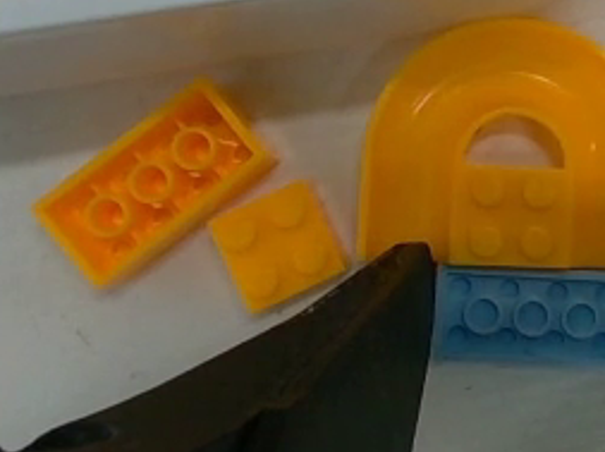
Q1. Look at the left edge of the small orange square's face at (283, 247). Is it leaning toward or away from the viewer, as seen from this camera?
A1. Away from the viewer.

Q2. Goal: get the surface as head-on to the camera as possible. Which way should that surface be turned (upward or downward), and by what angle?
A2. Turn it 5 degrees upward.

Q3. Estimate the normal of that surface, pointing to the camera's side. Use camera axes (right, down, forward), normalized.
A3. [-0.17, 0.06, -0.98]

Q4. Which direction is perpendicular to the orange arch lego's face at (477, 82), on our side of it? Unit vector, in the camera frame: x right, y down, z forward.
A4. [-0.15, 0.05, -0.99]

